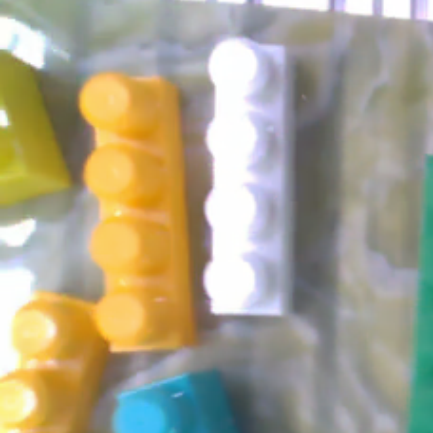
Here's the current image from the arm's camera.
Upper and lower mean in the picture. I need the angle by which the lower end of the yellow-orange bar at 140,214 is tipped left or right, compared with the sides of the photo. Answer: 4° right
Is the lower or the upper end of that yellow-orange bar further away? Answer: upper
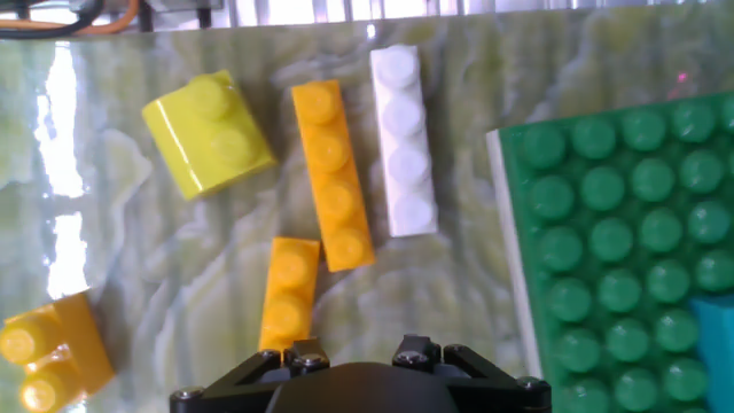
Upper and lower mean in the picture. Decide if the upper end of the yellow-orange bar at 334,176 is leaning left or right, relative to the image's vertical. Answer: left
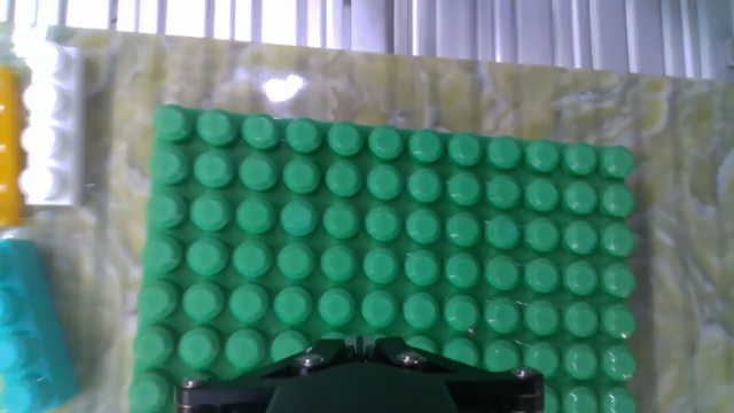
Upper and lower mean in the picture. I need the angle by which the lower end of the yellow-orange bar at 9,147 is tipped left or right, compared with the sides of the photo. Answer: 1° right
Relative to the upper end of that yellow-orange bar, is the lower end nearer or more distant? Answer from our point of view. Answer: nearer
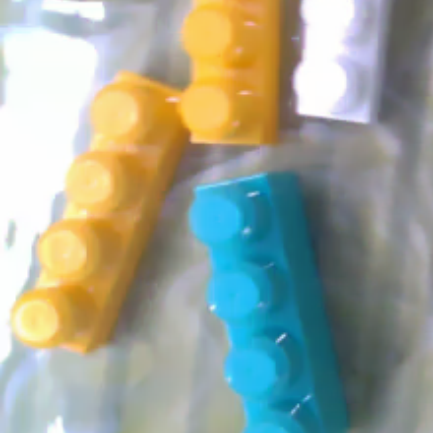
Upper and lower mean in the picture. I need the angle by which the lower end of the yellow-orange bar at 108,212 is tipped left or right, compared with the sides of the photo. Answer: 19° left
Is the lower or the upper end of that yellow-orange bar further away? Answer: lower
